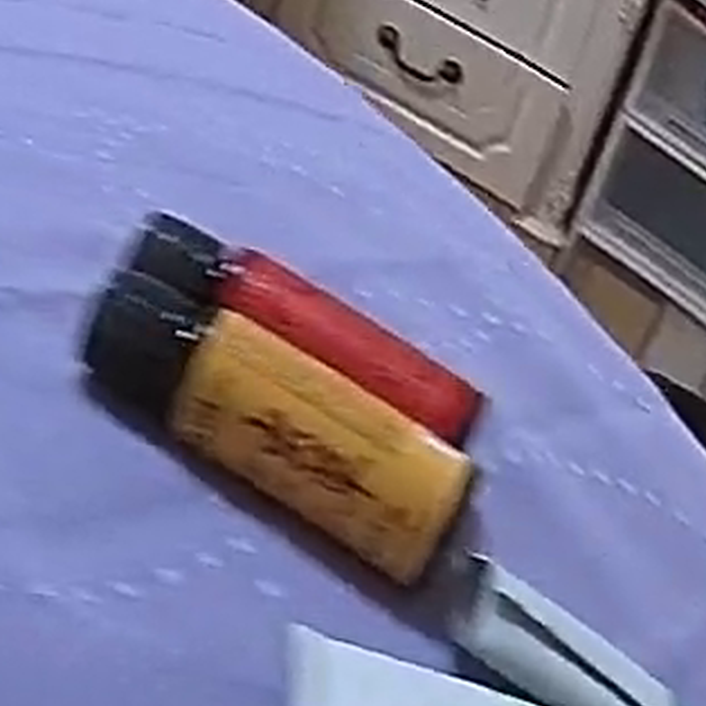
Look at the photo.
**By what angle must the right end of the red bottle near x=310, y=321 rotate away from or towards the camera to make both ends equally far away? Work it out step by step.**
Ends: right x=478, y=419; left x=135, y=231
Axis, left to right (right, down, forward): x=0.90, y=0.44, z=-0.09
Result: Turn it 7 deg away from the camera

